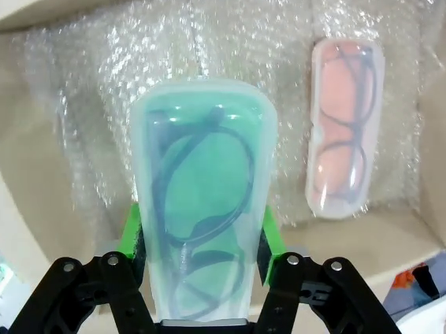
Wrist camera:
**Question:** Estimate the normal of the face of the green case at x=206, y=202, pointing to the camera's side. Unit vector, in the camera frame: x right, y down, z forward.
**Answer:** x=0.08, y=0.32, z=-0.95

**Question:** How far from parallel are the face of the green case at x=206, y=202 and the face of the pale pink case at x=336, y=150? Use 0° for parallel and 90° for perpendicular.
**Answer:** 13°

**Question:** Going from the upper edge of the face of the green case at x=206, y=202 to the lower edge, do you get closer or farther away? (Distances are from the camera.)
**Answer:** farther away

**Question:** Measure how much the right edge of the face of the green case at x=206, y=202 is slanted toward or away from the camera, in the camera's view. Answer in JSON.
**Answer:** {"direction": "away", "degrees": 2}

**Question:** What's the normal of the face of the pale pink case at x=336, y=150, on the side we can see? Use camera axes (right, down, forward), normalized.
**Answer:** x=-0.06, y=0.48, z=-0.88

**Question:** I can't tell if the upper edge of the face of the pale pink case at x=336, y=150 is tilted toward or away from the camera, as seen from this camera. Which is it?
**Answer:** toward

